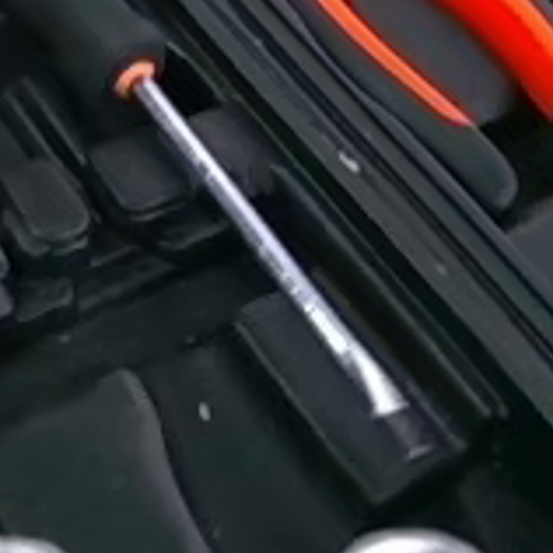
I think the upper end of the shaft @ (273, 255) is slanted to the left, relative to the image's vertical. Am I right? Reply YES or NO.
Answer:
YES
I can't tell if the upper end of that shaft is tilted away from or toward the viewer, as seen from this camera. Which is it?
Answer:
Away.
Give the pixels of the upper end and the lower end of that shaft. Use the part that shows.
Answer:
(135, 77) and (416, 440)
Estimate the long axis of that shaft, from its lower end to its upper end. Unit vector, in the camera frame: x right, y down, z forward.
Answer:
(-0.58, -0.76, 0.29)
